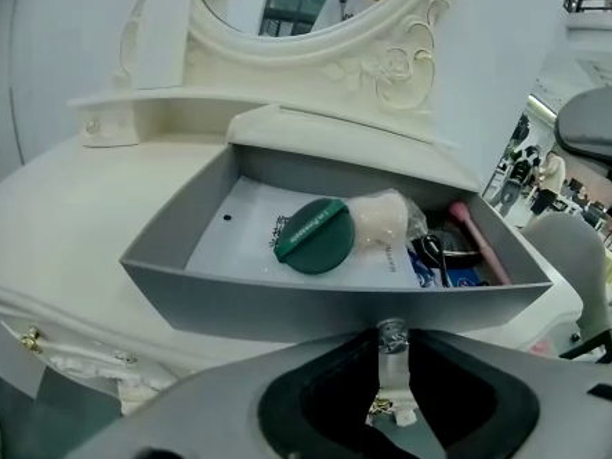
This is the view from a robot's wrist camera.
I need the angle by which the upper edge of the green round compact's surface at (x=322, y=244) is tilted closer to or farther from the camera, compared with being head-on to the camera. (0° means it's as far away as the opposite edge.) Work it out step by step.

Normal (right, down, forward): (-0.12, -0.14, -0.98)
Result: 4° farther.

